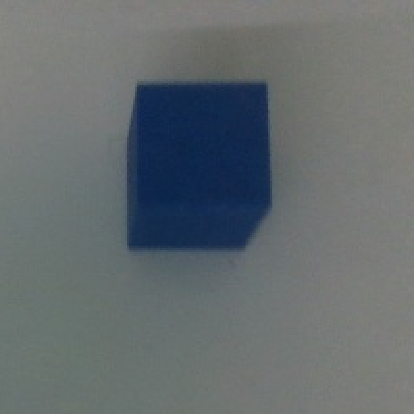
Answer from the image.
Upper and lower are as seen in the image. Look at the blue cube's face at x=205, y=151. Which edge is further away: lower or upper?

Upper

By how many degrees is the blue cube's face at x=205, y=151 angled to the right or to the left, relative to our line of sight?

7° right

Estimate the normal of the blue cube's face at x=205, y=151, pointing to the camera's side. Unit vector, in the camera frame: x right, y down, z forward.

(0.11, -0.34, -0.93)

